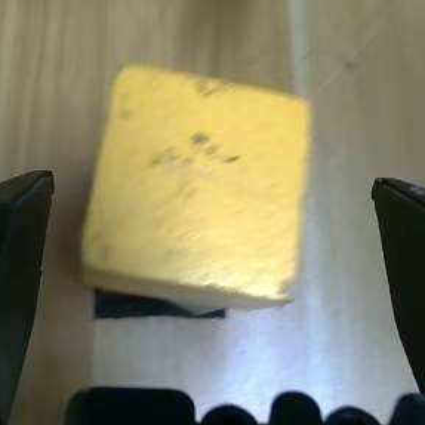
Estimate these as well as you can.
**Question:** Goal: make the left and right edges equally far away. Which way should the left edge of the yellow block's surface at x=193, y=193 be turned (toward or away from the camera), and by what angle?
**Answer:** Turn it away from the camera by 8°

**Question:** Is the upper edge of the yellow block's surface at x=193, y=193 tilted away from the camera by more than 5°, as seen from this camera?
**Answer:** Yes

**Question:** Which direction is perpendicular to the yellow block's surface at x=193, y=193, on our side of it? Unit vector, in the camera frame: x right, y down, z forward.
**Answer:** x=0.16, y=-0.21, z=-0.97

